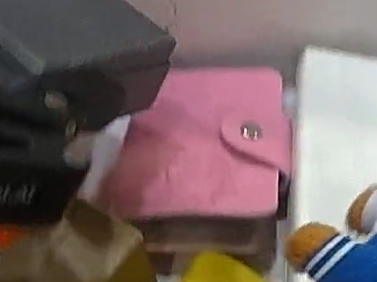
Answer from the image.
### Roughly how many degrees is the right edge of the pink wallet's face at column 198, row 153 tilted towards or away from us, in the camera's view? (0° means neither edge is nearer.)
Towards us by 4 degrees

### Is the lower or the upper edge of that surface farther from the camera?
The upper edge

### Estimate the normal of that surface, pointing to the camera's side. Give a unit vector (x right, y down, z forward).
(-0.06, -0.71, -0.70)

